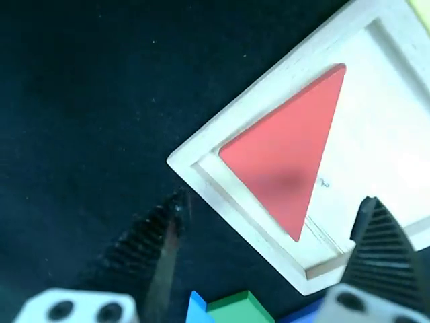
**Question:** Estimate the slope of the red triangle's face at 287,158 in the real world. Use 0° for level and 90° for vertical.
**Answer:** 1°

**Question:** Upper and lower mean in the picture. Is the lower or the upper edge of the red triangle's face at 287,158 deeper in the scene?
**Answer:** lower

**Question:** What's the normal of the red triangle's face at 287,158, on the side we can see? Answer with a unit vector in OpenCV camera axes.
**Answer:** [-0.10, 0.49, -0.87]

